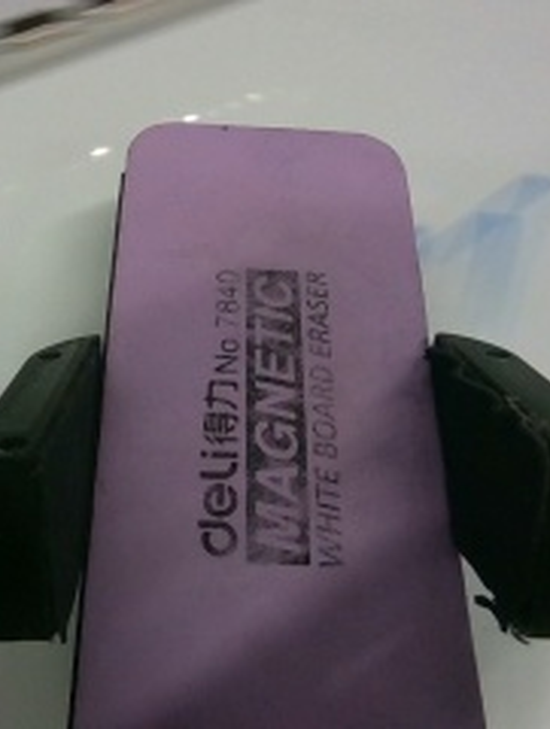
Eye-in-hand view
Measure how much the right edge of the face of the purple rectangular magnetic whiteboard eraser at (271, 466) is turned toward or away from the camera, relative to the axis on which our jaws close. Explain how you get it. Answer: Normal (right, down, forward): x=0.16, y=-0.44, z=-0.88
Line between the fingertips: x=0.99, y=0.00, z=0.11
Result: Away by 3 degrees
